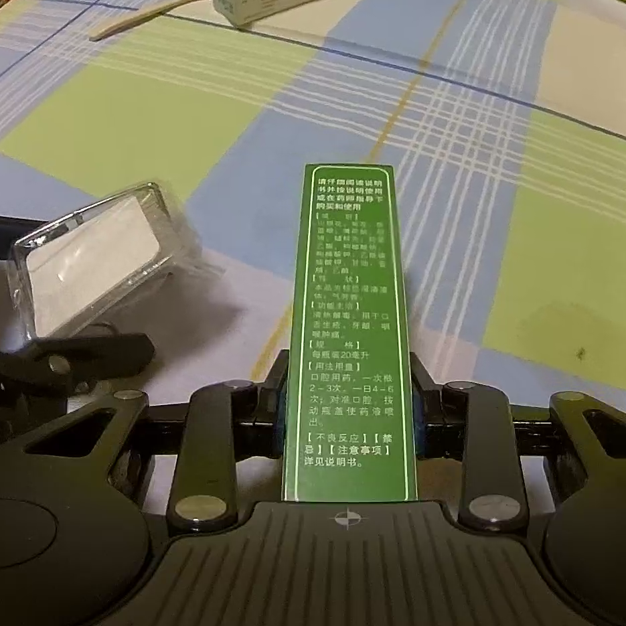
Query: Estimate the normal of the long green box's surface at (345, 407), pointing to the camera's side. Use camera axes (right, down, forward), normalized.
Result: x=-0.05, y=-0.54, z=-0.84
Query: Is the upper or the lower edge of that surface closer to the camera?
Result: Lower
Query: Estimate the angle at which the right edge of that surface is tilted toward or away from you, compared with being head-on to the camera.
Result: 0°
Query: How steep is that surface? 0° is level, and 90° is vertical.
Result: 6°
